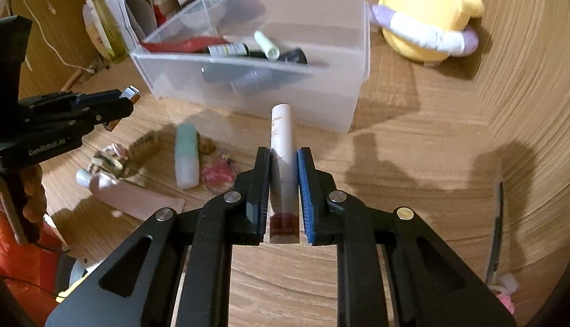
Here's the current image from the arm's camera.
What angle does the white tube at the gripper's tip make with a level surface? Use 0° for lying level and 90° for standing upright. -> 0 degrees.
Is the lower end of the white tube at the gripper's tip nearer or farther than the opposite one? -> Nearer.
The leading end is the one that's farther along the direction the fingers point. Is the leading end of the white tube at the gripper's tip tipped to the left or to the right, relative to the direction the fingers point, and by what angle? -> 1 degree to the left.
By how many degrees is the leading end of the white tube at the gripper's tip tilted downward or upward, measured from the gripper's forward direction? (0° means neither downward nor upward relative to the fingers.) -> 30 degrees upward.
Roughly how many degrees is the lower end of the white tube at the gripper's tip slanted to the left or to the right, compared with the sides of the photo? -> 2 degrees to the right.
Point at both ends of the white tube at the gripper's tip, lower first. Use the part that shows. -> column 286, row 243 and column 282, row 104
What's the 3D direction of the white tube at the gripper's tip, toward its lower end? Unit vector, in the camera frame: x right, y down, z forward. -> [0.03, 0.87, -0.48]
